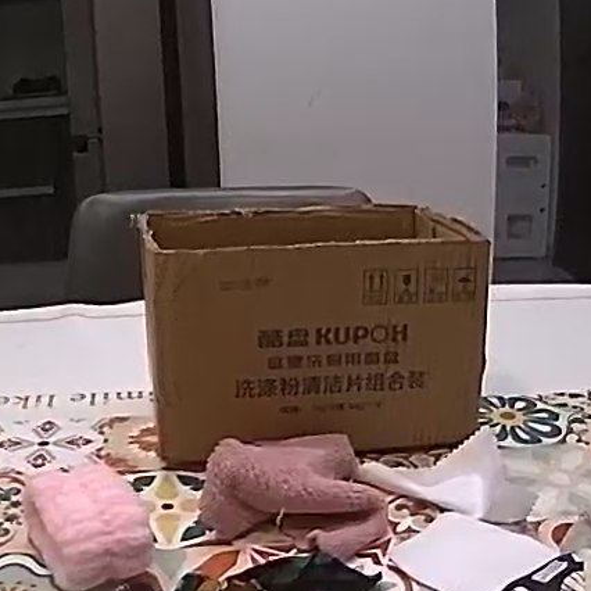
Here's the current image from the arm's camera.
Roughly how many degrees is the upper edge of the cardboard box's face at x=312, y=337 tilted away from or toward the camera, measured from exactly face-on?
Toward the camera by 19 deg
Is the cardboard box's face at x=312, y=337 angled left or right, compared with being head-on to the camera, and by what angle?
Right by 13 deg
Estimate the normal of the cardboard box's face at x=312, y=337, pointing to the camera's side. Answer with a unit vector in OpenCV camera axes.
x=0.19, y=0.28, z=-0.94
